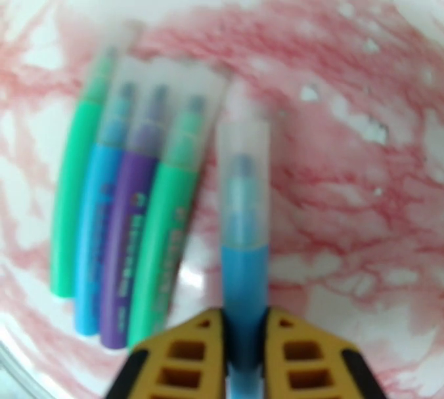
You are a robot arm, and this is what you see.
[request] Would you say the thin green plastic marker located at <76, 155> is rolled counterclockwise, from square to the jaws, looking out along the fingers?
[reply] no
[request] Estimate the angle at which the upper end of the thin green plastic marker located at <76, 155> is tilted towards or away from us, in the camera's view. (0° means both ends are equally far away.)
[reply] towards by 5°
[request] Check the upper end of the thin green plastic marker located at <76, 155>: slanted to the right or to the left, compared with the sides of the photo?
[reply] right
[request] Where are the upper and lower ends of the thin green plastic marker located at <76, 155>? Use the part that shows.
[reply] <125, 20> and <61, 297>
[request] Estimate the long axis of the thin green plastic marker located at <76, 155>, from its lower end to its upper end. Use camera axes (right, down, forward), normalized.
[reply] (0.25, -0.96, -0.09)
